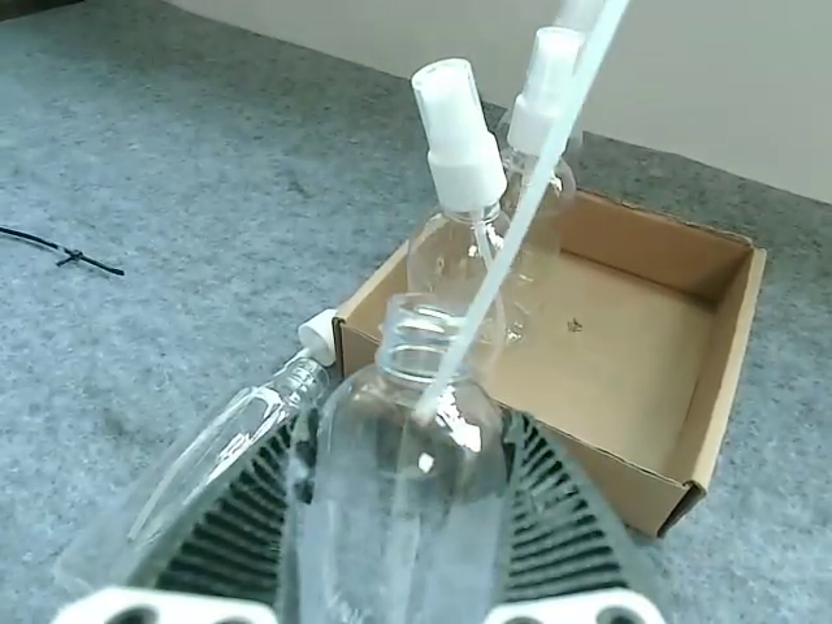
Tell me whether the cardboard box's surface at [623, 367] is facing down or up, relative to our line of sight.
up
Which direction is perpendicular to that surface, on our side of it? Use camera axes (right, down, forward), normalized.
(0.02, -0.71, -0.70)
